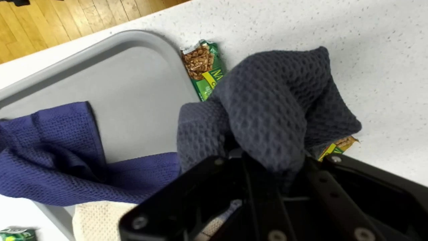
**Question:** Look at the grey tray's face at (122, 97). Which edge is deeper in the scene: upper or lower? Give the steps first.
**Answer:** Normal (right, down, forward): x=0.00, y=0.41, z=-0.91
Result: the lower edge

